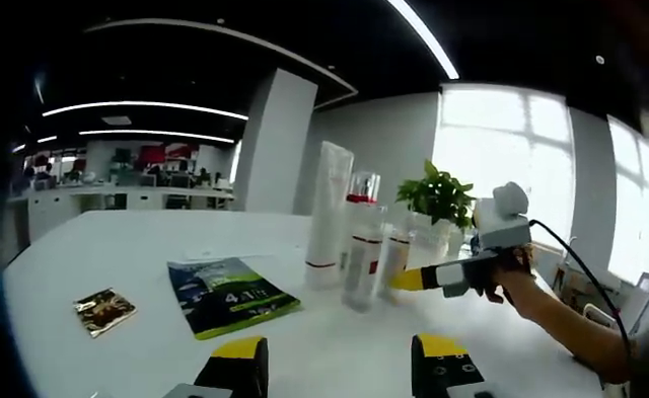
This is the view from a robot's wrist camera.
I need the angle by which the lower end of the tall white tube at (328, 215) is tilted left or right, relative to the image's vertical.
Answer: 6° left.
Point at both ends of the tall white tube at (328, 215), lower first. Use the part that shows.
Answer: (321, 289) and (337, 143)
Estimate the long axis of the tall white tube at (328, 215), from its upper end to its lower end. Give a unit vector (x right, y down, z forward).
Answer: x=-0.11, y=0.99, z=0.03
